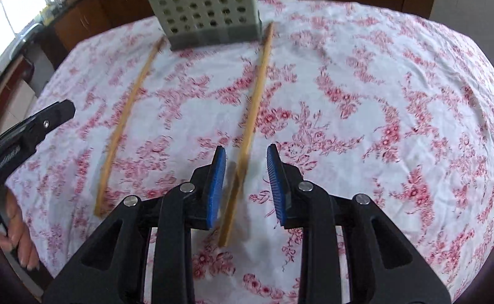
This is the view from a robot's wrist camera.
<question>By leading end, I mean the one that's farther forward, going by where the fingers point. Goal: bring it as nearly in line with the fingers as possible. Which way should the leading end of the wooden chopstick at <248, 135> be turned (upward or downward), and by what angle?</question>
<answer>turn it down by 39°</answer>
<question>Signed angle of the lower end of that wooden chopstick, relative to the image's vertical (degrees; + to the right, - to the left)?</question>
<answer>-13</answer>
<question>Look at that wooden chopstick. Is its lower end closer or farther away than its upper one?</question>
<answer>closer</answer>
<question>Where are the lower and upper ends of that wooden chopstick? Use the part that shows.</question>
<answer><222, 247> and <272, 22></answer>
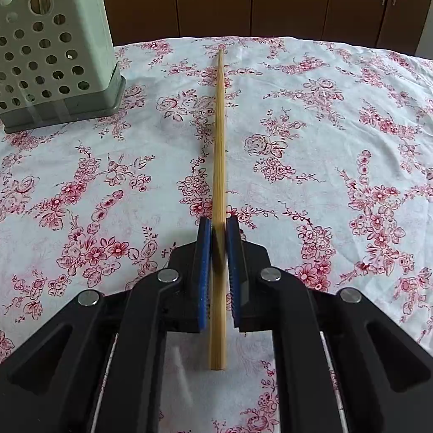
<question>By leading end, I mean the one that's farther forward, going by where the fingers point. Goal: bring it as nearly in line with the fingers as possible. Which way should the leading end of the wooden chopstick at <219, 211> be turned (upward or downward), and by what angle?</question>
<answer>turn it down by 34°</answer>
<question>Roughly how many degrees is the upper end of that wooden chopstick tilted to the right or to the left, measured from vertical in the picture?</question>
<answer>0°</answer>
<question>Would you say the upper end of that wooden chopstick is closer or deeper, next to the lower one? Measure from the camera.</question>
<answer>deeper</answer>
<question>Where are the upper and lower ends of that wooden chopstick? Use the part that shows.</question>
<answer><220, 49> and <217, 369></answer>
